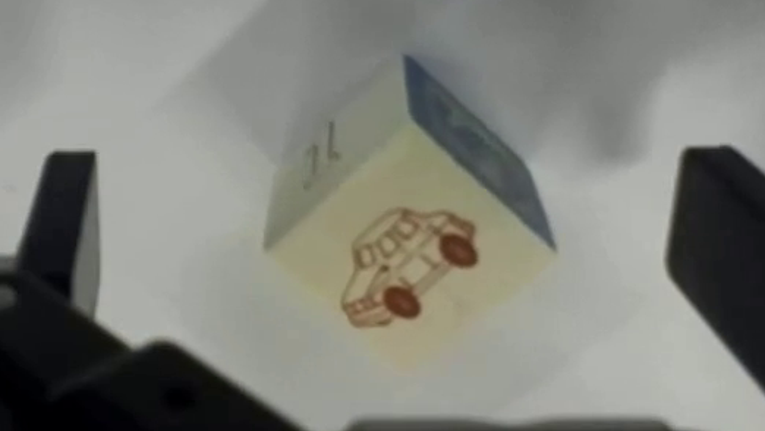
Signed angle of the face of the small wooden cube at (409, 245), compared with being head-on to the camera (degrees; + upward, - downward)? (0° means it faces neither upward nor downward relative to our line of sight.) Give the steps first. Normal (right, down, forward): [-0.01, 0.45, -0.89]
Result: -28
